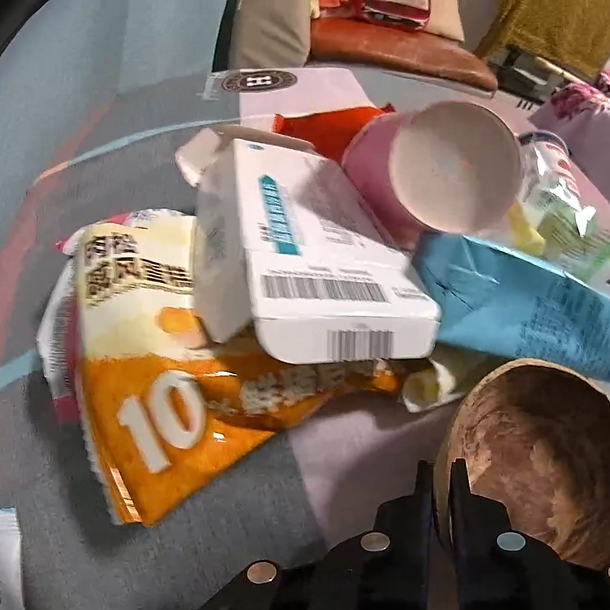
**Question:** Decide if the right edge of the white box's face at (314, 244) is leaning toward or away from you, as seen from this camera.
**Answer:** away

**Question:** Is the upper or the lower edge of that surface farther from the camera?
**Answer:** the upper edge

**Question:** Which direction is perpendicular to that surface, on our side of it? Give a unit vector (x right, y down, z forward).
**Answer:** [0.27, -0.72, -0.64]

